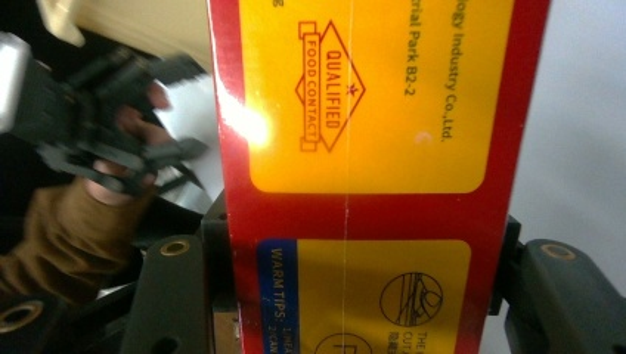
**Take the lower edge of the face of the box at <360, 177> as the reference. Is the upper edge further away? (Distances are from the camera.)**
no

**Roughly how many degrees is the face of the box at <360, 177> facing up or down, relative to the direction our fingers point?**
2° down

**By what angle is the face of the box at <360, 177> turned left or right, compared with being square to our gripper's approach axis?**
2° left

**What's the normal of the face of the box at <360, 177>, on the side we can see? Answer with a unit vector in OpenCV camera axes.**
(-0.03, 0.33, -0.94)

